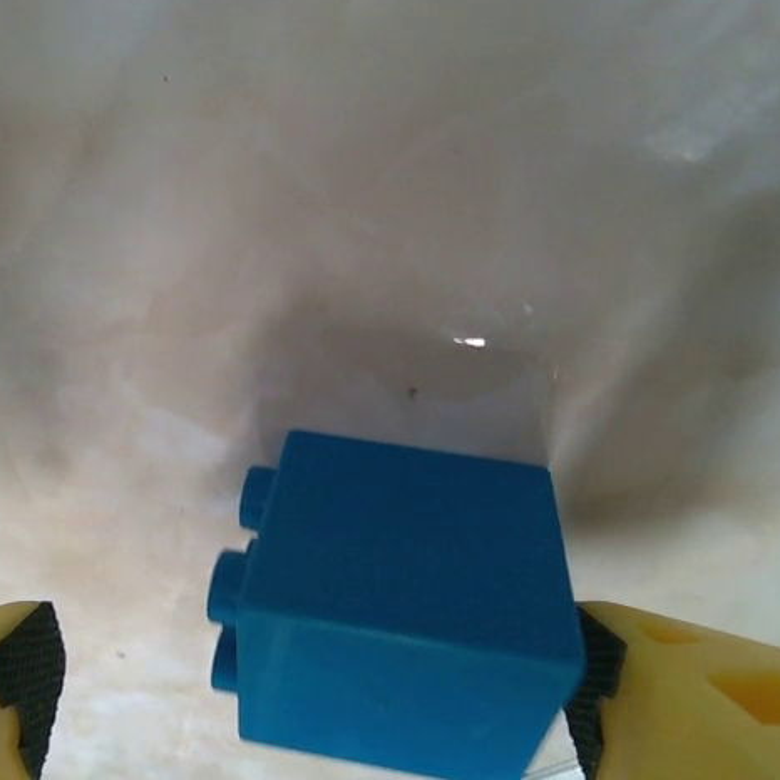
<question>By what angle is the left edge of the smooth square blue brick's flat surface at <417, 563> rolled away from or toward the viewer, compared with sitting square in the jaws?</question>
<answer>toward the viewer by 3°</answer>
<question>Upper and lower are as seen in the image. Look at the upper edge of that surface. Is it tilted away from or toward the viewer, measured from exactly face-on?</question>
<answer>away from the viewer</answer>
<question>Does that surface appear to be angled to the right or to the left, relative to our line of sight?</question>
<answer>to the right</answer>
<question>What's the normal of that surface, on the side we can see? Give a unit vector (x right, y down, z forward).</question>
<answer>[0.13, -0.81, -0.58]</answer>
